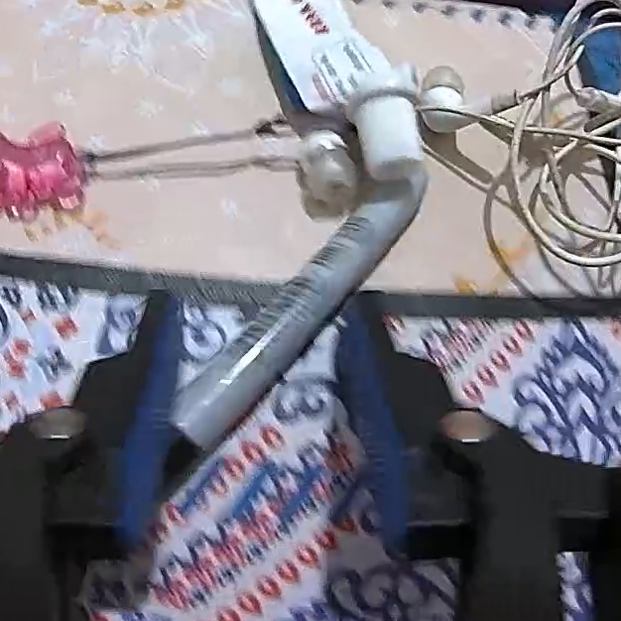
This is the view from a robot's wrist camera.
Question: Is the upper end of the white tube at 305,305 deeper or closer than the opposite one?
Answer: Deeper

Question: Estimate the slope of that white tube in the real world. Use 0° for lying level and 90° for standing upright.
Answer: 3 deg

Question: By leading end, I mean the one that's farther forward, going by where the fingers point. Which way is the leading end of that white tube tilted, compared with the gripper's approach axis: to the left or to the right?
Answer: To the right

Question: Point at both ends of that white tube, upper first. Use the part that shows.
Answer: 422,168 and 183,436

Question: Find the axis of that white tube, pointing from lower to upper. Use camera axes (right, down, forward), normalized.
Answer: x=0.60, y=-0.70, z=0.39

